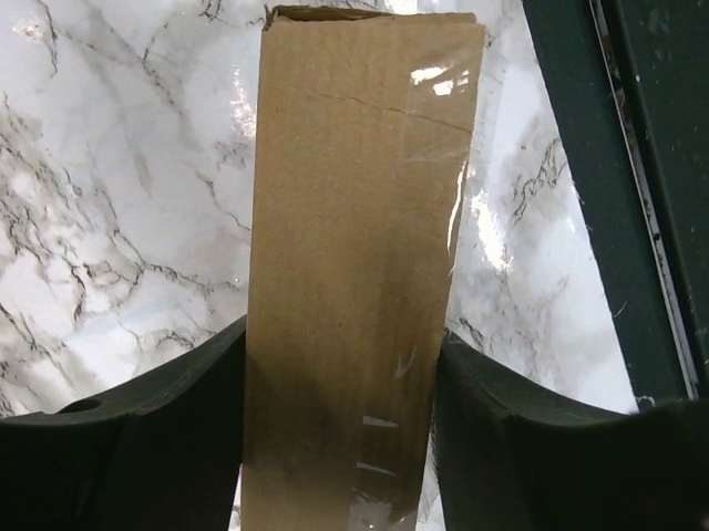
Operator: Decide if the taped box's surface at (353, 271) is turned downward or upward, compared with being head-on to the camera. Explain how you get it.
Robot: Normal (right, down, forward): x=-0.12, y=0.18, z=-0.98
Result: downward
